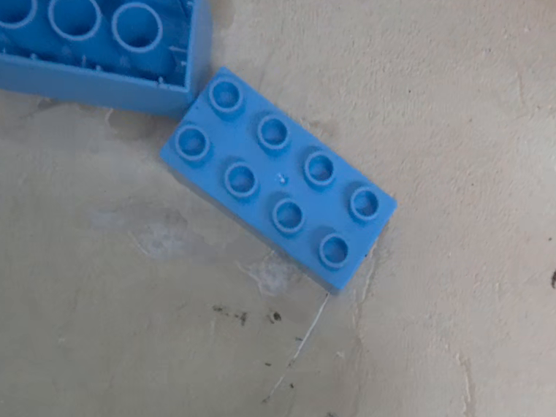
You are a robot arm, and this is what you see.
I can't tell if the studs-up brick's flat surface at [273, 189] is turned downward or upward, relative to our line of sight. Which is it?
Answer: Up.
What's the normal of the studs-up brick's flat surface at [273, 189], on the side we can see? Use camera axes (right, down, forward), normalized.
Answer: [-0.06, -0.27, -0.96]
